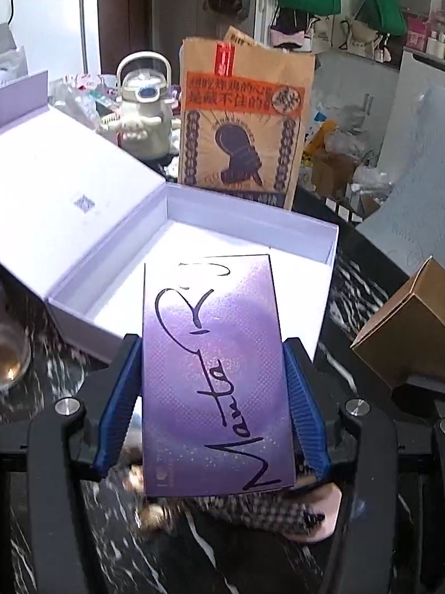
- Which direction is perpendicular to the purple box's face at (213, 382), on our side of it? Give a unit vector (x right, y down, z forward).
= [0.05, -0.37, -0.93]
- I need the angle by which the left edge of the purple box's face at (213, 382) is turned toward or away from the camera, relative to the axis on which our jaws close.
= 0 degrees
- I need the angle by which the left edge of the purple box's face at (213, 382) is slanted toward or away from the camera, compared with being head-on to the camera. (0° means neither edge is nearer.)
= toward the camera by 1 degree
